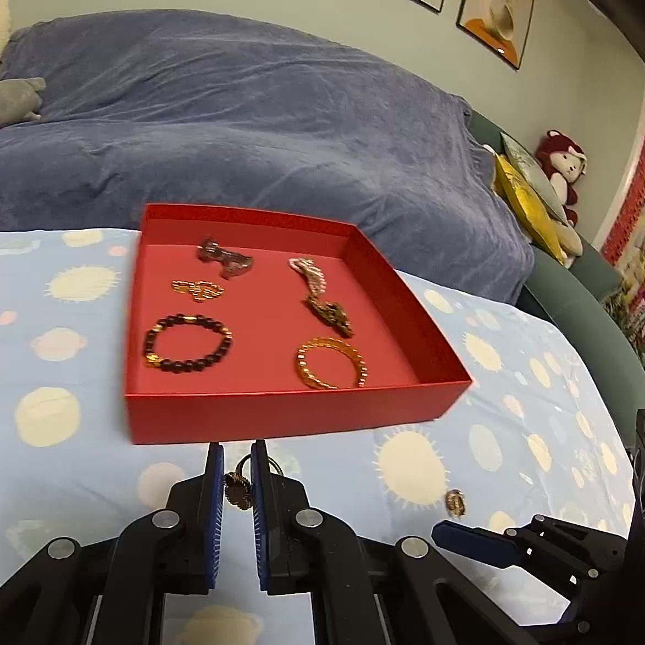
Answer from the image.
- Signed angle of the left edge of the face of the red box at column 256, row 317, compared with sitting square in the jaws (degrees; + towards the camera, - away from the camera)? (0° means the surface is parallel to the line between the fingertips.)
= 9
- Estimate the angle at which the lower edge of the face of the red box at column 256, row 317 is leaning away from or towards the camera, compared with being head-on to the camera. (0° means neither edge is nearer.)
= 50 degrees towards the camera.
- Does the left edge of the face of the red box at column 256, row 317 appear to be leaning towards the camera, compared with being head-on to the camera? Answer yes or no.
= Yes.
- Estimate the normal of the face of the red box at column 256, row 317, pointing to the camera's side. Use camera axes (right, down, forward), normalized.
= (0.34, -0.74, -0.59)
